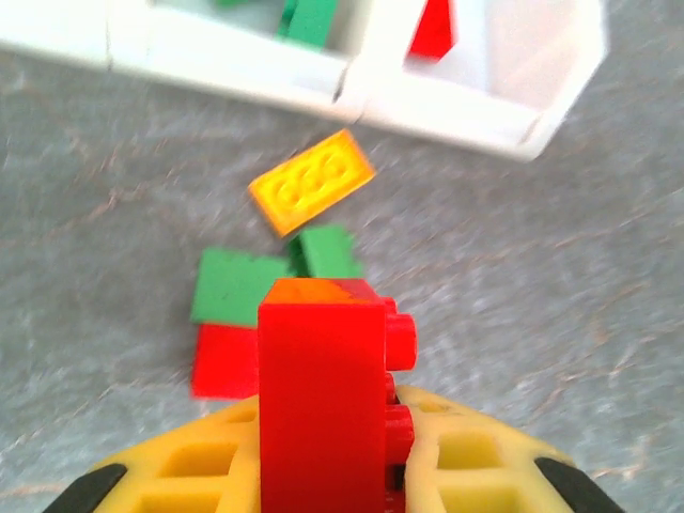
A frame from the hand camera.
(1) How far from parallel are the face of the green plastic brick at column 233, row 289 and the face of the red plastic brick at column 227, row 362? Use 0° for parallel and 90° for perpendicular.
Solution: 2°
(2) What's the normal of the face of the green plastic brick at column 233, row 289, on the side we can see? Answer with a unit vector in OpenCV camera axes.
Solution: (0.34, -0.17, -0.93)
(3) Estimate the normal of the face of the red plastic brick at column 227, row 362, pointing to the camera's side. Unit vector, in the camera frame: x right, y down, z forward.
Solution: (0.36, -0.15, -0.92)
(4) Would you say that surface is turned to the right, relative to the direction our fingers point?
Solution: yes
